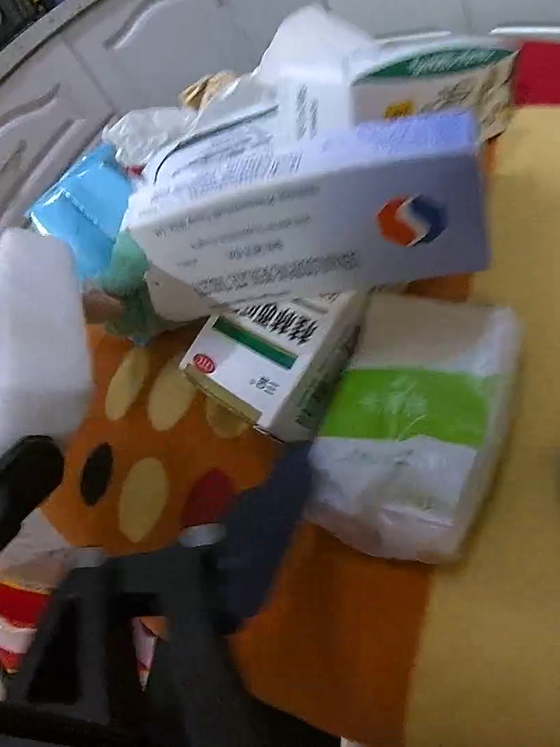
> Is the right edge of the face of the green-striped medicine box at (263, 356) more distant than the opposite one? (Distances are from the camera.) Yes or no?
No.
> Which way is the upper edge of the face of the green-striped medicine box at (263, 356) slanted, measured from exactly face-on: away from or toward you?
Away from me.
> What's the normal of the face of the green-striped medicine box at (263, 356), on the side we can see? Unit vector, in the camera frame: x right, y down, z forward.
x=-0.48, y=-0.39, z=-0.79
